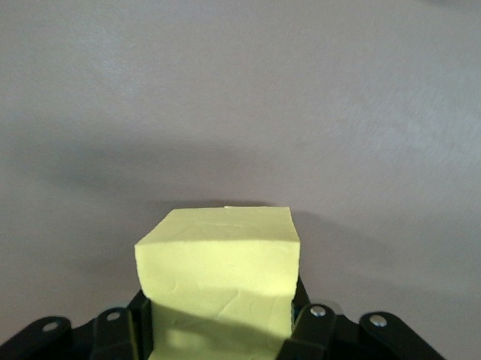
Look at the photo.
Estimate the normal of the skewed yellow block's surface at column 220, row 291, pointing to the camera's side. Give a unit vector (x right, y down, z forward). [-0.07, 0.14, -0.99]
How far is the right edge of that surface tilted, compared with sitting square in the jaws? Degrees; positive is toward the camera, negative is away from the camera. 3
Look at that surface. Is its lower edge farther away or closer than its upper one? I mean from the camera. Farther away
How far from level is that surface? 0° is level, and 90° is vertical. 3°
